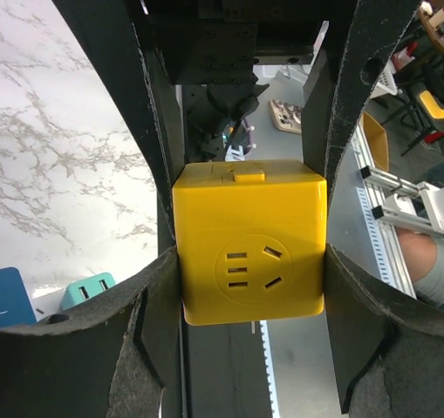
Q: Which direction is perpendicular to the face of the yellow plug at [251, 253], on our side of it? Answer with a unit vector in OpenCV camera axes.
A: (0.00, 0.29, -0.96)
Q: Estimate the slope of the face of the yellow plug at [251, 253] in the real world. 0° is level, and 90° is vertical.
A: 53 degrees
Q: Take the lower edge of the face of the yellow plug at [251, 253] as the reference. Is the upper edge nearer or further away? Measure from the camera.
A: nearer
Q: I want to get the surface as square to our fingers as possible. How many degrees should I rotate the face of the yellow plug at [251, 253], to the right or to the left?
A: turn it 6 degrees left
